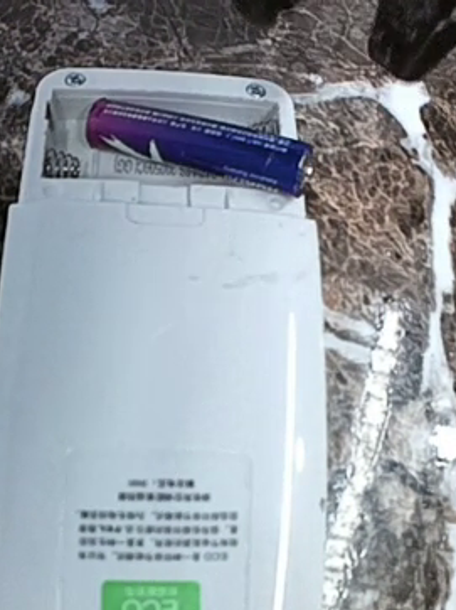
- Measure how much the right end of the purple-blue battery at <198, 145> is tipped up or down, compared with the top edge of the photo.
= 14° down.
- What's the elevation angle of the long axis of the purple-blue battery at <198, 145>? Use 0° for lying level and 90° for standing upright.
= 9°.
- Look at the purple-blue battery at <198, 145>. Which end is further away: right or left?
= Left.
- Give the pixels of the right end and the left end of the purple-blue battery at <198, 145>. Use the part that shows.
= <308, 176> and <87, 120>
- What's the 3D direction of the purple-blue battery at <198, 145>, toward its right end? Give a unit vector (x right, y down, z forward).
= [0.95, 0.30, -0.09]
